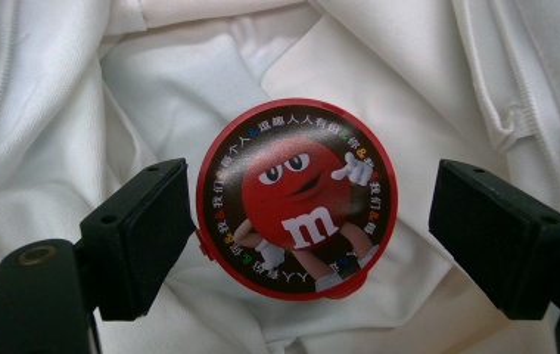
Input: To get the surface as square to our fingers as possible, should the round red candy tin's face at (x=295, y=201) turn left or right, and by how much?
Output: 0 degrees
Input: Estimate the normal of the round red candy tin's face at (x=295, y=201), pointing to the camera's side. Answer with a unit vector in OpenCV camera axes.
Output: (-0.03, -0.03, -1.00)
